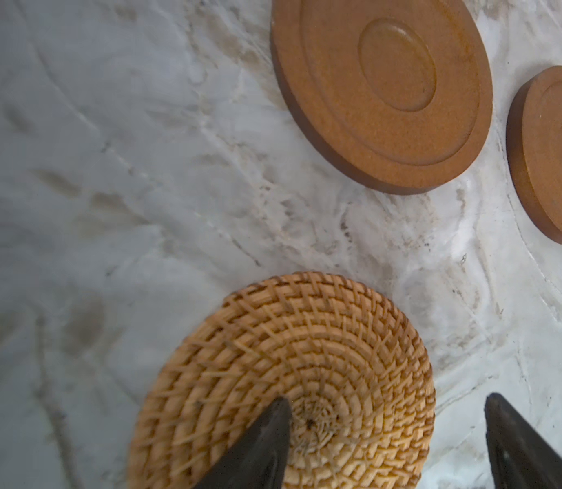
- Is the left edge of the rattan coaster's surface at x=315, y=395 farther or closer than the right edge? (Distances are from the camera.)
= closer
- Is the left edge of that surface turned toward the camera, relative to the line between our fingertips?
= yes
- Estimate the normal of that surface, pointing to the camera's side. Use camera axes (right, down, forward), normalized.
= [0.08, -0.10, -0.99]
